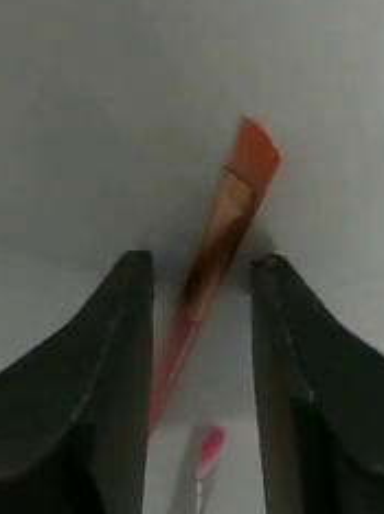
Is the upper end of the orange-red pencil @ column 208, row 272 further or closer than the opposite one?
Closer
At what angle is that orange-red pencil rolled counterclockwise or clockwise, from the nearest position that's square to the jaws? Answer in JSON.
{"direction": "clockwise", "degrees": 19}
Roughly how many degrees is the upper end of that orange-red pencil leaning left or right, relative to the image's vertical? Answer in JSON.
{"direction": "right", "degrees": 22}
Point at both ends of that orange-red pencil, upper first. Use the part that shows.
column 268, row 125 and column 144, row 426
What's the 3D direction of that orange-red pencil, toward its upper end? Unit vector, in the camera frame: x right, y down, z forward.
[0.29, -0.73, -0.61]
